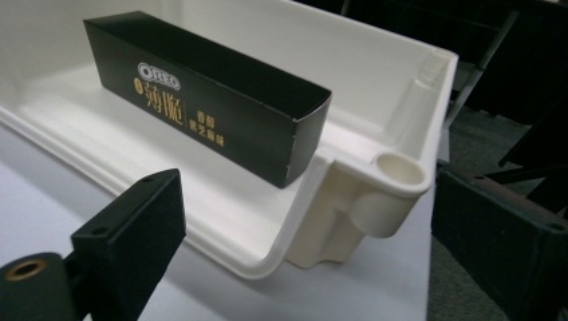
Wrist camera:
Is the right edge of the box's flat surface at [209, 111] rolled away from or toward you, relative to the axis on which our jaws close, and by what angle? toward me by 32 degrees
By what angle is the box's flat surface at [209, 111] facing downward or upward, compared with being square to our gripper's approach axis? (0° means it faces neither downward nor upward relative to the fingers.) downward by 18 degrees
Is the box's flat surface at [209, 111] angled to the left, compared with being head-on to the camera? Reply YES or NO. YES
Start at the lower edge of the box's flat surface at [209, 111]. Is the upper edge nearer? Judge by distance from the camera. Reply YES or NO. YES
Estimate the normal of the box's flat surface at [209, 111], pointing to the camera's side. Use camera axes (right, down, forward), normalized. [-0.52, 0.50, -0.69]
